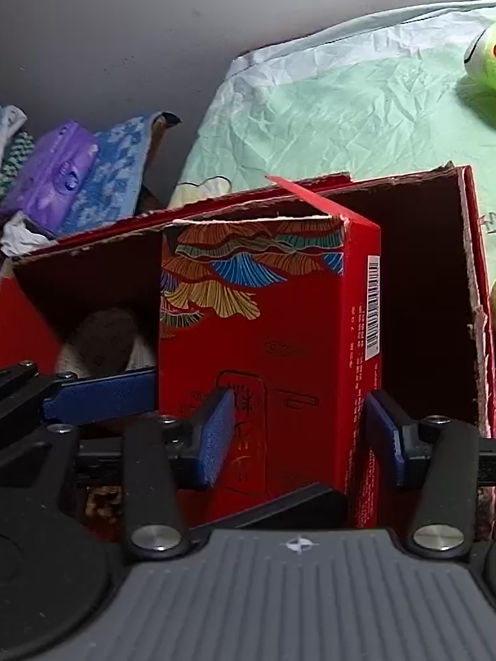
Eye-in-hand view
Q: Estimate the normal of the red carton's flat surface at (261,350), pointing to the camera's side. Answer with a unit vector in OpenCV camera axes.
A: x=-0.62, y=0.06, z=-0.78
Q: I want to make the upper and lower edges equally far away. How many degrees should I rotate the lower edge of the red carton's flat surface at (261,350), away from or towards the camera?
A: turn it 7 degrees towards the camera
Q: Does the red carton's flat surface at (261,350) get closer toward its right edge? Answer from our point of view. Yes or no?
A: yes
